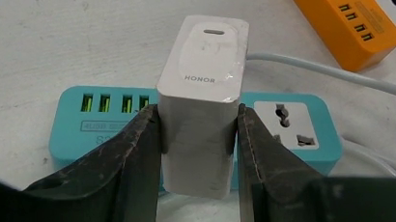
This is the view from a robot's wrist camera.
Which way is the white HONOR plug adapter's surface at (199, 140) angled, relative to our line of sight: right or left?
left
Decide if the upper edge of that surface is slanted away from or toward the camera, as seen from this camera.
toward
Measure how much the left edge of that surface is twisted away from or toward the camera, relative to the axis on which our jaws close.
away by 6°
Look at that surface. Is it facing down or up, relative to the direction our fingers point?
up
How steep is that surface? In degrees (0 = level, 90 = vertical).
75°
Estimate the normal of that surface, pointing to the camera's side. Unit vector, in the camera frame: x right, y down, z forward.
(-0.14, 0.71, -0.69)
